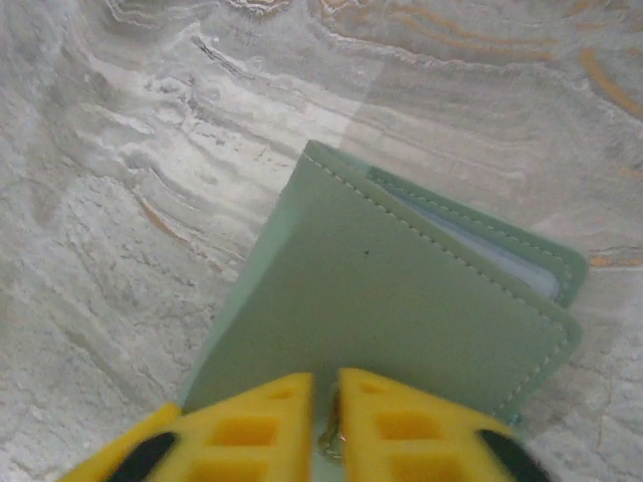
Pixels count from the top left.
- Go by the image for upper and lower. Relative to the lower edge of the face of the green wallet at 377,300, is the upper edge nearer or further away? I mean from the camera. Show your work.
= Normal (right, down, forward): (-0.27, 0.16, -0.95)
Result: nearer
